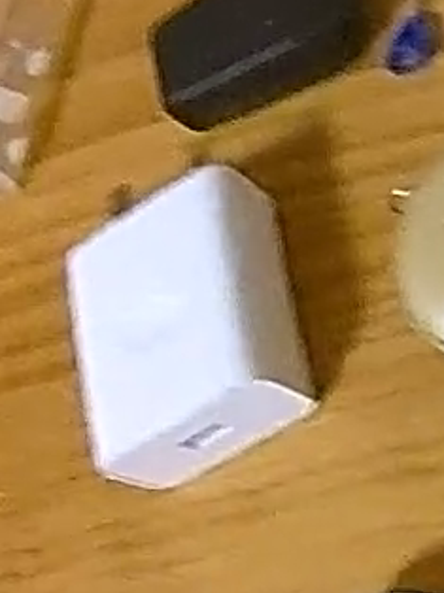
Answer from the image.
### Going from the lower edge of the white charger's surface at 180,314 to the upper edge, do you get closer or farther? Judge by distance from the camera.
Farther.

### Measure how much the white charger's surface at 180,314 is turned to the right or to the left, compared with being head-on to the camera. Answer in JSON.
{"direction": "left", "degrees": 38}

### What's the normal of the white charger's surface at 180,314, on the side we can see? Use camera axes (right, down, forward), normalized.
[-0.56, -0.28, -0.78]

